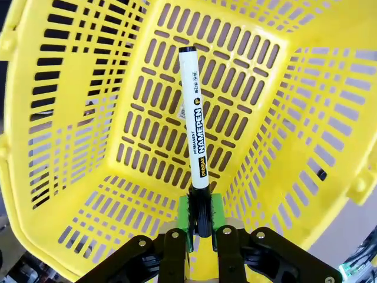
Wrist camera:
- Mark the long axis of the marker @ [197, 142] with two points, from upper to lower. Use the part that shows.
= [188, 46] and [203, 237]
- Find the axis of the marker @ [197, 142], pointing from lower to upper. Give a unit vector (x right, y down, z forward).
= [-0.09, -0.92, -0.39]
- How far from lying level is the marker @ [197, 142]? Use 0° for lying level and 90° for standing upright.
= 3°
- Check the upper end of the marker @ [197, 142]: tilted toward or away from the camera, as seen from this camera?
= toward
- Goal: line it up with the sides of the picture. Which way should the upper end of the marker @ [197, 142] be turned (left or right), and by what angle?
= turn it right by 4°
